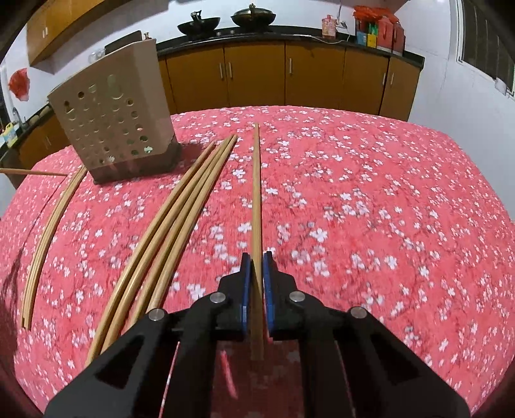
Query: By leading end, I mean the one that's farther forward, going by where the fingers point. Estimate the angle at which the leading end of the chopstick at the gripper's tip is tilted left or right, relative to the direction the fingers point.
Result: 0 degrees.
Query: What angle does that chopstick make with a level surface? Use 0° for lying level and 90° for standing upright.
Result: 0 degrees.
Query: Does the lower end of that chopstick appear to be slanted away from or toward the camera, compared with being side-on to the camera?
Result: Toward.
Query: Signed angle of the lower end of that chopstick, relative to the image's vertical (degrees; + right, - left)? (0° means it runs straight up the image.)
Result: 0
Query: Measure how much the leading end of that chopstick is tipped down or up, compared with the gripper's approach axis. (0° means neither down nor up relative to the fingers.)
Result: 35 degrees up.
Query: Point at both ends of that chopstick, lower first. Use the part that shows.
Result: x=257, y=360 and x=256, y=123
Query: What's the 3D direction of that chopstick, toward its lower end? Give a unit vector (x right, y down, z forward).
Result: (0.00, 0.76, -0.64)
